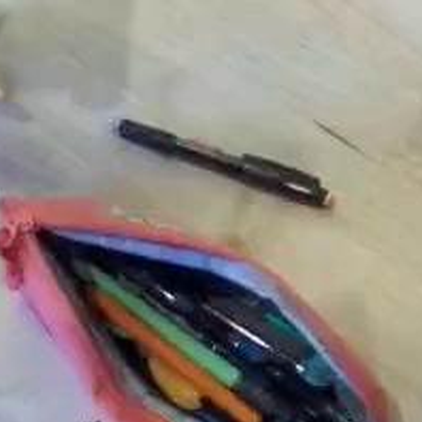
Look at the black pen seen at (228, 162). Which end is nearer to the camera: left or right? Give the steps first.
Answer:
Ends: right (334, 197); left (117, 127)
Axis, left to right (right, down, forward): (0.91, 0.29, -0.29)
Result: the right end
